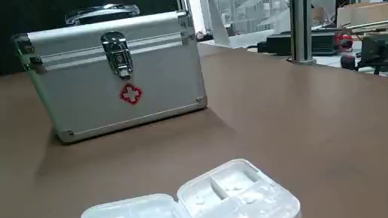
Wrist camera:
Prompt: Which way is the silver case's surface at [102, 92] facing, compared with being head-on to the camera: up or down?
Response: Down

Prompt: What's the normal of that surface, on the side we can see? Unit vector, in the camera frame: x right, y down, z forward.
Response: x=0.27, y=0.23, z=-0.94

